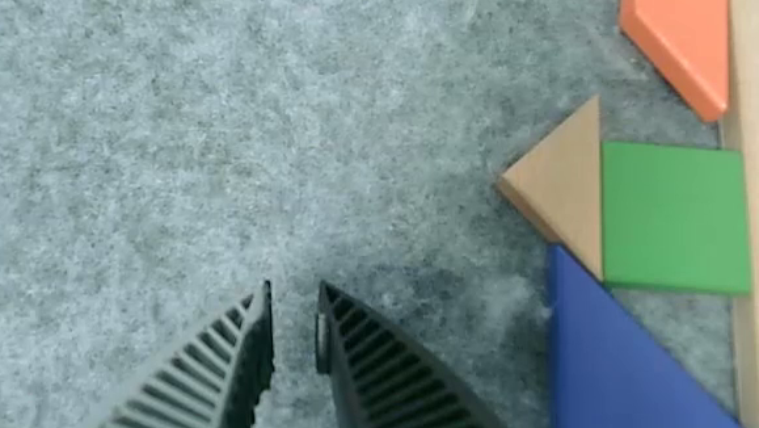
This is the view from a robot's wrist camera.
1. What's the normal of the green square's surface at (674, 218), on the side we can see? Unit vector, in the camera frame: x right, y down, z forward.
[0.05, -0.23, -0.97]
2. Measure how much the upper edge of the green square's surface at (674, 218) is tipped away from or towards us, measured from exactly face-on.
14 deg away from us
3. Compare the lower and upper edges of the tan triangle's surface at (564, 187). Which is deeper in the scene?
the upper edge
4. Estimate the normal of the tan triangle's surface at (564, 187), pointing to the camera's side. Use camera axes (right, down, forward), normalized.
[0.06, -0.25, -0.97]
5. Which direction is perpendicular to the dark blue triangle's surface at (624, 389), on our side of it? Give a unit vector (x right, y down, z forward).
[0.07, -0.23, -0.97]
